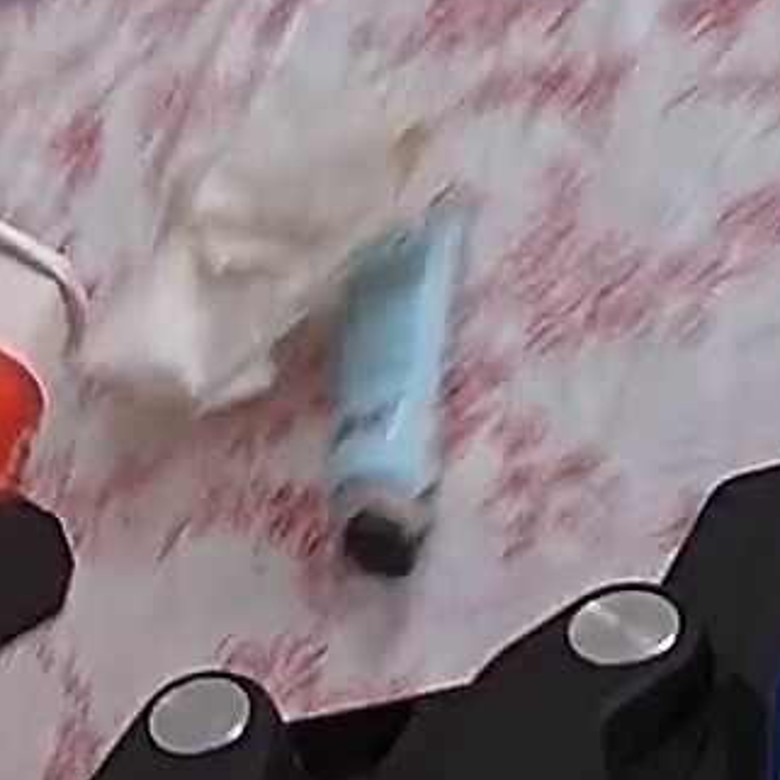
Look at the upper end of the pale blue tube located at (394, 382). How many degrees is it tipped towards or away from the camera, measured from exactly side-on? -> 48 degrees away from the camera.
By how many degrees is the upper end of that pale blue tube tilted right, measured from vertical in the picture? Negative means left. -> 5
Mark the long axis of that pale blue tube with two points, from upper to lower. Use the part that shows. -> (416, 192) and (381, 573)
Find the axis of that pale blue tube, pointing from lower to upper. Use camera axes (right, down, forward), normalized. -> [0.09, -0.68, 0.73]
